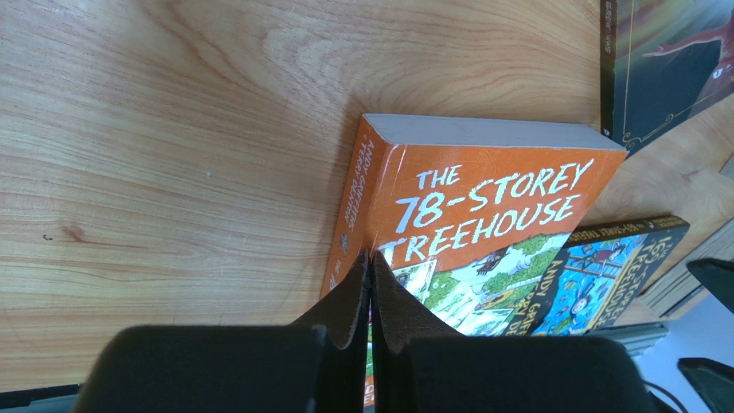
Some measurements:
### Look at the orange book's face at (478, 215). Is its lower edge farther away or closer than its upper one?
farther away

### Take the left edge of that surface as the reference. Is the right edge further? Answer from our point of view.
yes

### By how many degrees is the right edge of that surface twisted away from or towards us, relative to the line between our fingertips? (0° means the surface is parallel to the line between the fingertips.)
away from us by 24°

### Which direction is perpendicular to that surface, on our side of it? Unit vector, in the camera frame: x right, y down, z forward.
x=0.38, y=0.59, z=-0.71

